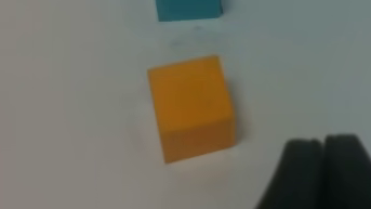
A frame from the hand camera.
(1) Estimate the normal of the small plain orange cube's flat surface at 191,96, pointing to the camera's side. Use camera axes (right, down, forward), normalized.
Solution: x=-0.03, y=-0.46, z=-0.89
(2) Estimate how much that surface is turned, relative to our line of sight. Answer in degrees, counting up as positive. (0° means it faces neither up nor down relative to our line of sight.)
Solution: 28
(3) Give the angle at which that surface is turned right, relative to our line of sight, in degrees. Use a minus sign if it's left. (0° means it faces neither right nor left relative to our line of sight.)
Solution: -1
